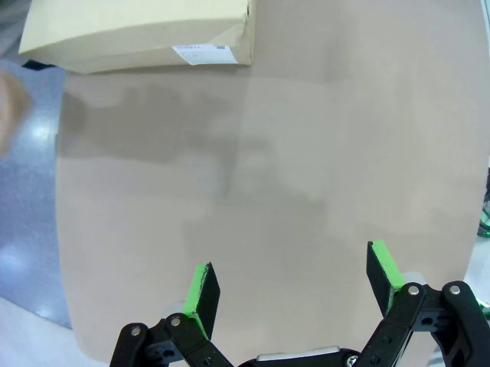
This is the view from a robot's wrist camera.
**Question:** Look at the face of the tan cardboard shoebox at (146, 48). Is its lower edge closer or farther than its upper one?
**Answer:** Farther

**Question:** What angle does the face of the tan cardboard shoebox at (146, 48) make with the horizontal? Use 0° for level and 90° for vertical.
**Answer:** 90 deg

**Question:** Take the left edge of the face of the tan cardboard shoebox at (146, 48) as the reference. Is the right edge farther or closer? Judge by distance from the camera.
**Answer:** Closer

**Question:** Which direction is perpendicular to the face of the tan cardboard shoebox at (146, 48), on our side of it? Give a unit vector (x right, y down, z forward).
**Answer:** [-0.08, 0.99, 0.13]

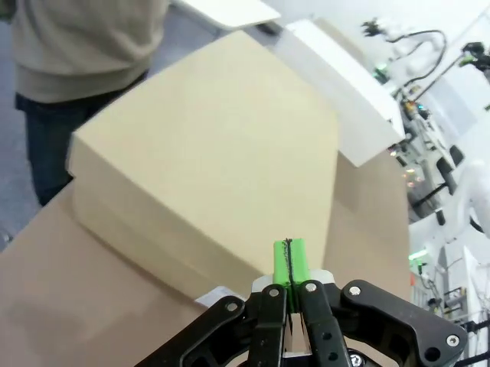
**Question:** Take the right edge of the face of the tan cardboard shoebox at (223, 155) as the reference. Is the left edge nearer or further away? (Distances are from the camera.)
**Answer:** Nearer

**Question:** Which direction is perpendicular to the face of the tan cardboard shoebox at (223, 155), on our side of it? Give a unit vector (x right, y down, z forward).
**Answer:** [0.53, -0.51, -0.68]

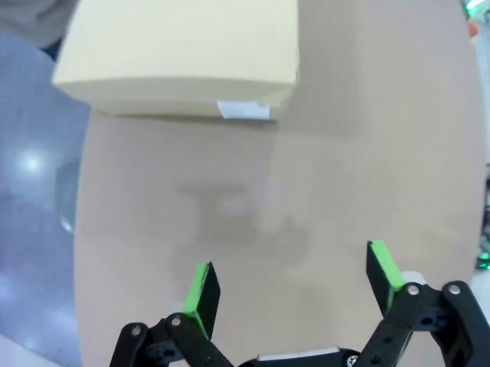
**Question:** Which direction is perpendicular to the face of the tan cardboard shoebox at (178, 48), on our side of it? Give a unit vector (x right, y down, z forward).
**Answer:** [0.03, -0.06, -1.00]

